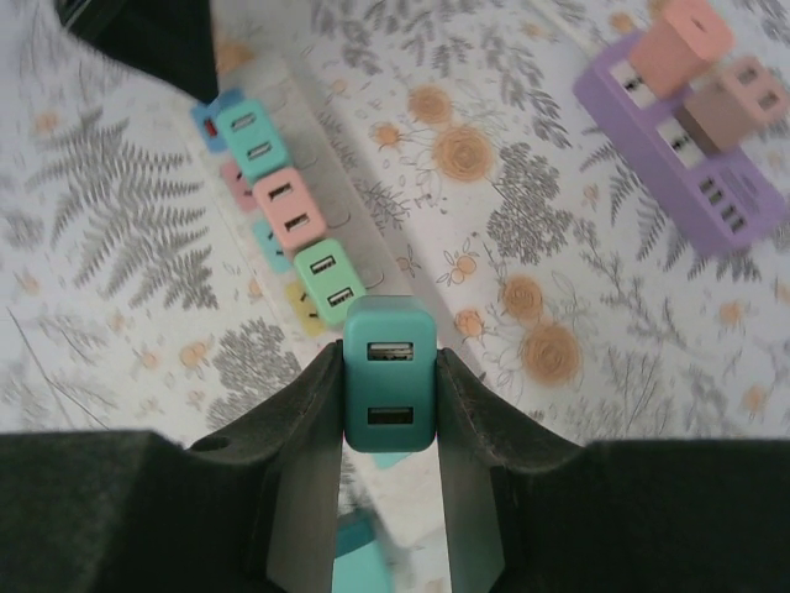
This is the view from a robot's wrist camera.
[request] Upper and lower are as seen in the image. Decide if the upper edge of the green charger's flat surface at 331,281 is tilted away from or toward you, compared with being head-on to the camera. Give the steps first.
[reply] Normal (right, down, forward): x=0.13, y=-0.15, z=-0.98
Result: Away.
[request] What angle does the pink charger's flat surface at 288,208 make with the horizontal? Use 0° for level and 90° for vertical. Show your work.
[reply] Normal (right, down, forward): x=0.09, y=-0.16, z=-0.98
Up: x=0.06, y=-0.15, z=-0.99
Result: 1°.
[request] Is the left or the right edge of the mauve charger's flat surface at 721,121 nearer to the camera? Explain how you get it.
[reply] Normal (right, down, forward): x=-0.83, y=0.55, z=-0.10
Result: Right.
